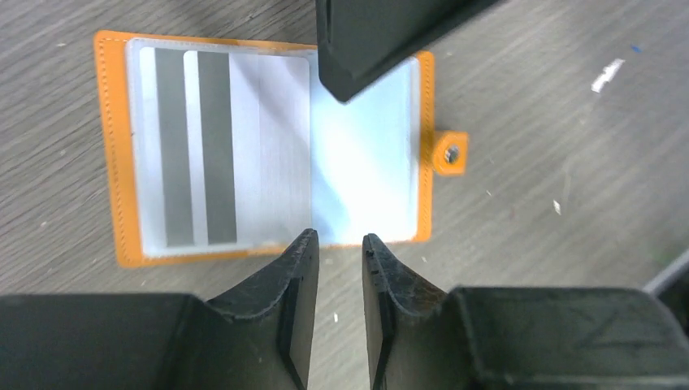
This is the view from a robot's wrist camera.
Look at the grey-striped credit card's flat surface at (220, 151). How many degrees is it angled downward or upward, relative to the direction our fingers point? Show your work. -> Normal (right, down, forward): (0.21, 0.11, -0.97)
Fingers: (0.00, -0.76, 0.65)
Result: up by 43 degrees
